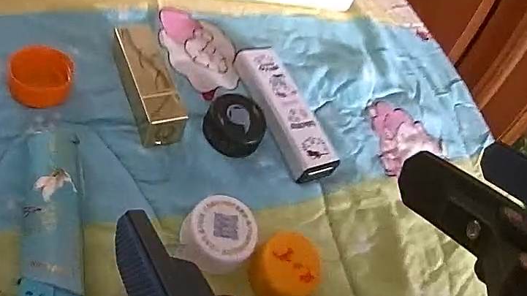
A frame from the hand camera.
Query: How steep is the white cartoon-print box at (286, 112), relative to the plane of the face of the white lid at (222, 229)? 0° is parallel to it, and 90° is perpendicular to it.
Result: 0 deg
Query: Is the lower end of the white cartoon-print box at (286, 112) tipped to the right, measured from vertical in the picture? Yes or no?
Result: yes
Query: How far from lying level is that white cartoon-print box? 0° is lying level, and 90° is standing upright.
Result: 1 deg
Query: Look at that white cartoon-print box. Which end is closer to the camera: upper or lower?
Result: lower
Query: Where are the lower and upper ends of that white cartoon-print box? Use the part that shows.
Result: (321, 180) and (246, 47)
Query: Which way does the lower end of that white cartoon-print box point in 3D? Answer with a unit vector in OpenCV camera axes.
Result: x=0.43, y=0.81, z=-0.39
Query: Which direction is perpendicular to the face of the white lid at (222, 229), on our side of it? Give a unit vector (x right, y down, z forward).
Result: x=0.42, y=-0.56, z=-0.71
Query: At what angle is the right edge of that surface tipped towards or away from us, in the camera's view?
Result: away by 25 deg
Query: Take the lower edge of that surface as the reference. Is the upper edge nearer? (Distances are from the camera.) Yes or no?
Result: no
